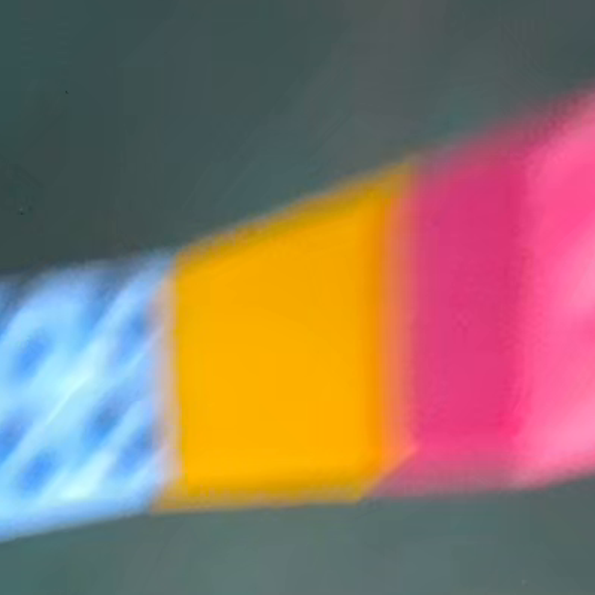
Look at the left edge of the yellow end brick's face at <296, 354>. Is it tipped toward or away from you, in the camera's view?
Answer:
Away.
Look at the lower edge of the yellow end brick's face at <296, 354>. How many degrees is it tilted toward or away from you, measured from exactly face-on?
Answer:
0°.
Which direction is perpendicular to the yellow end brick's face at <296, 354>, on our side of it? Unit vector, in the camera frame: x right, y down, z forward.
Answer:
x=-0.71, y=-0.01, z=-0.71
